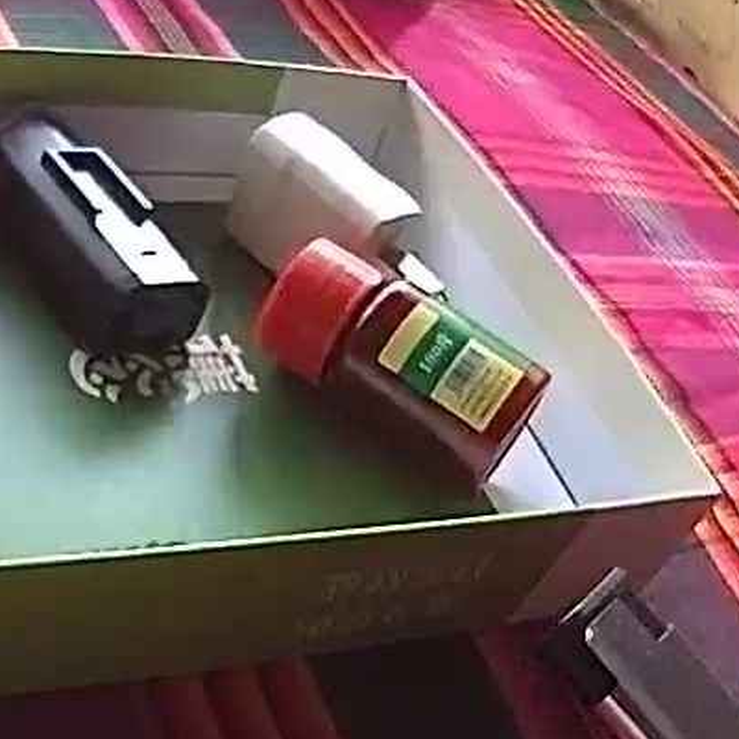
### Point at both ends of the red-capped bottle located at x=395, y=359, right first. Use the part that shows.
x=515, y=440 and x=274, y=281

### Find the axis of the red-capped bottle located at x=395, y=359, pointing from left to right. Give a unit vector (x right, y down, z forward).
(0.81, 0.53, -0.24)

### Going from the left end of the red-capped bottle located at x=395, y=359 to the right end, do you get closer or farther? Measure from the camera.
closer

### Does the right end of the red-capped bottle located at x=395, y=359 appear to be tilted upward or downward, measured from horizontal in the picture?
down

